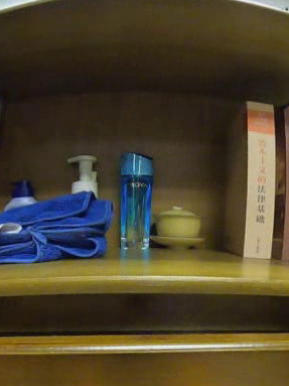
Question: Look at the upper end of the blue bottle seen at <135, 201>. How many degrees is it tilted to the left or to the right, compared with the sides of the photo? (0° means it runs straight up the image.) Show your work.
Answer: Ends: upper <136, 152>; lower <136, 251>
Result: 0°

